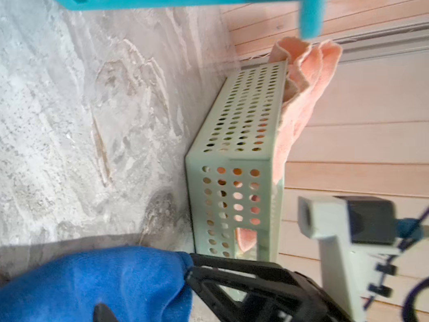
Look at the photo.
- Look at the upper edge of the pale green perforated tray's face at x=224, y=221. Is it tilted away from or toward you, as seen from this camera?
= Toward me.
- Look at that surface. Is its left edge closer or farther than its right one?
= Farther.
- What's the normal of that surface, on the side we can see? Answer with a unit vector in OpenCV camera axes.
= x=-0.28, y=0.47, z=-0.84
